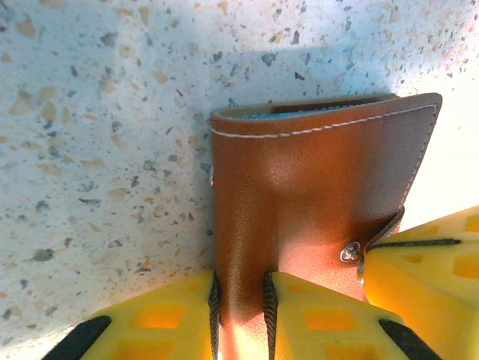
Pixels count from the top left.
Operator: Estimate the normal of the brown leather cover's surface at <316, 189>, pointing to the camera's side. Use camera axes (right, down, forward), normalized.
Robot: [0.47, 0.44, -0.76]
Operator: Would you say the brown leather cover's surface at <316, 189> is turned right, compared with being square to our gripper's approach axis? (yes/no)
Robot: yes
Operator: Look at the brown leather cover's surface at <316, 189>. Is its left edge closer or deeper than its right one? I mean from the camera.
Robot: closer
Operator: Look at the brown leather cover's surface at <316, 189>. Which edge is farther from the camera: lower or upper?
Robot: the lower edge
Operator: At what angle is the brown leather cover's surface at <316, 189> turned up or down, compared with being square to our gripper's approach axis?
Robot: 3° down
